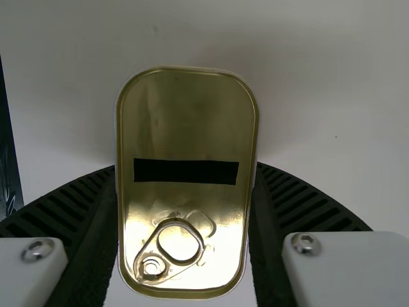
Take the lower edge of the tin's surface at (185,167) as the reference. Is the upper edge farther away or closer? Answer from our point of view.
closer
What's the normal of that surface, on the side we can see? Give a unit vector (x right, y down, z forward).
x=0.04, y=0.23, z=-0.97
